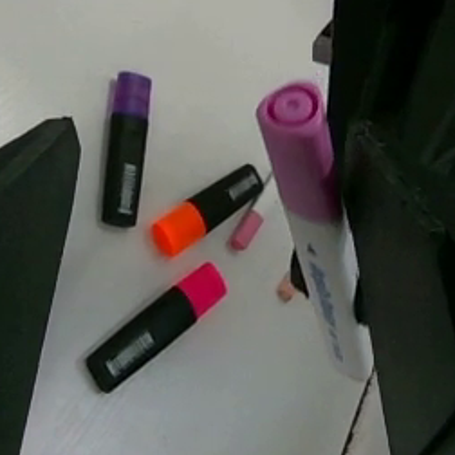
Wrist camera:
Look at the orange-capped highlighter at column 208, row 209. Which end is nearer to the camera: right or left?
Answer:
The left end.
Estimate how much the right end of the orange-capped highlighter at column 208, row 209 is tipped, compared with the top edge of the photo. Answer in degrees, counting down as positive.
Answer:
-34
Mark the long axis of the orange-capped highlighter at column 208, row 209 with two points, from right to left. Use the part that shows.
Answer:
column 259, row 174 and column 155, row 244
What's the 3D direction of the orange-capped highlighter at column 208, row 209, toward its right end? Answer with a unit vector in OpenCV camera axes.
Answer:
[0.62, -0.44, 0.65]
